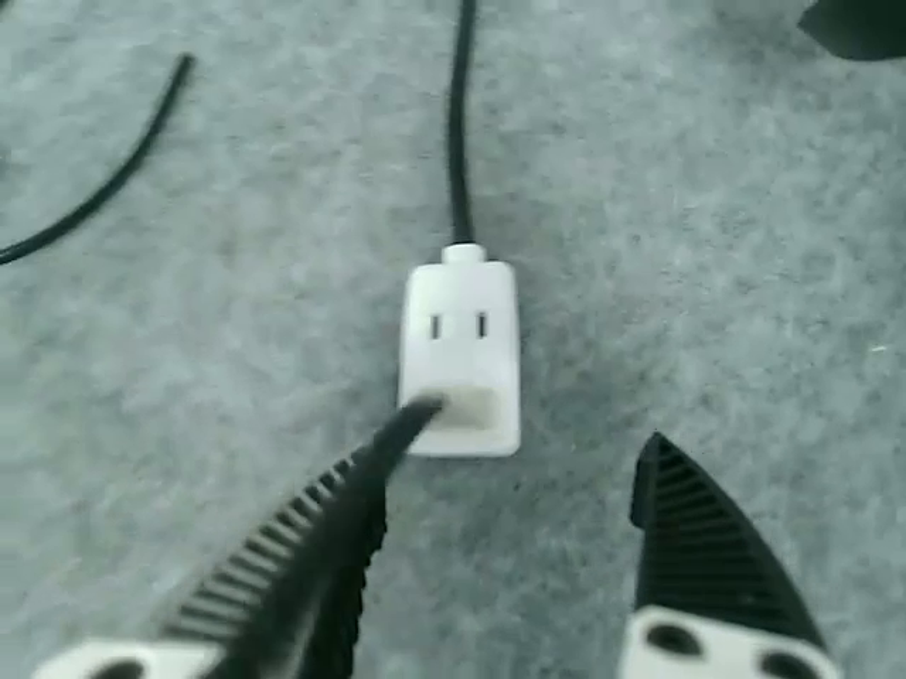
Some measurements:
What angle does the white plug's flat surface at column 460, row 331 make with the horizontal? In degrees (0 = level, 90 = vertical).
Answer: 5 deg
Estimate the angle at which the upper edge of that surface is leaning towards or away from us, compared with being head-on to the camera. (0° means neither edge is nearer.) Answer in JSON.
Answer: {"direction": "away", "degrees": 22}
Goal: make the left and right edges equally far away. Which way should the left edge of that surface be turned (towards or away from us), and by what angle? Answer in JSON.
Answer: {"turn": "towards", "degrees": 7}
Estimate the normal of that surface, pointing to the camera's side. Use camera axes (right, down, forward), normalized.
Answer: (-0.12, -0.37, -0.92)
